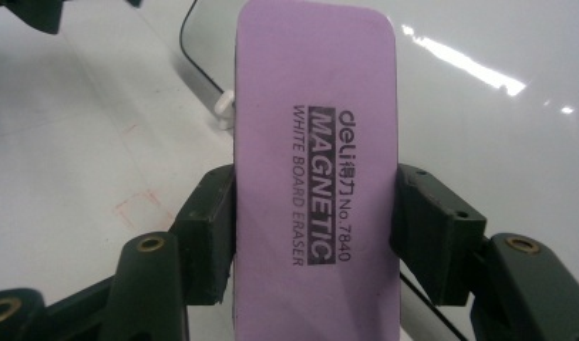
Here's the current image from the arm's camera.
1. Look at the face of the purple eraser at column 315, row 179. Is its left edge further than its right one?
No.
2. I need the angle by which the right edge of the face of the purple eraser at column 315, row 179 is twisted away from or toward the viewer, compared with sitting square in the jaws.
6 degrees away.
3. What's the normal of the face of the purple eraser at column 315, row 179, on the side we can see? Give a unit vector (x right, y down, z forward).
[0.11, -0.02, -0.99]
